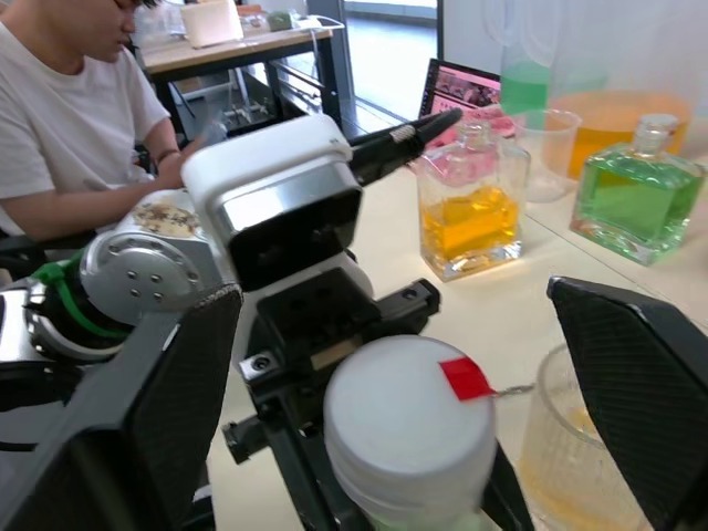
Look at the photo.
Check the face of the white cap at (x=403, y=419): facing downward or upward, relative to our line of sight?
upward
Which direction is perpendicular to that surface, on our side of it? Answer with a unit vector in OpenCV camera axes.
(-0.13, -0.73, -0.67)
